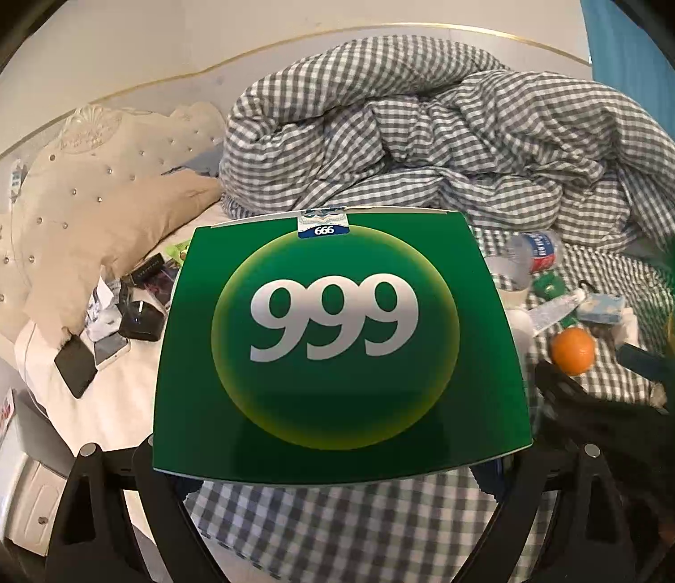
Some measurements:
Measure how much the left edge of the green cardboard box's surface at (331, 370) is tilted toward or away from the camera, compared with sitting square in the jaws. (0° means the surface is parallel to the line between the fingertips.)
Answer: 2° away
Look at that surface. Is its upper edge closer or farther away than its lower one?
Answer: farther away
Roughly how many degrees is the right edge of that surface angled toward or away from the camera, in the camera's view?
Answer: 3° toward
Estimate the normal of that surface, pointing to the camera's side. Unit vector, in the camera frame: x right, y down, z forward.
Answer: x=-0.02, y=-0.53, z=-0.85
